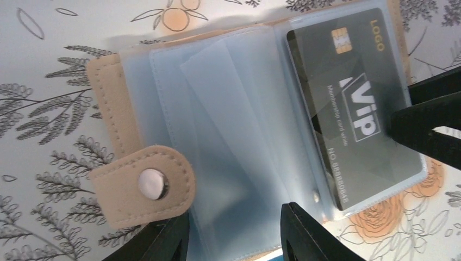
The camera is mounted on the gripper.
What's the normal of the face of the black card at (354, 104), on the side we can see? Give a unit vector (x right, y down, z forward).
[0.25, 0.02, -0.97]
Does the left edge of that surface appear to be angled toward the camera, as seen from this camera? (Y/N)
Y
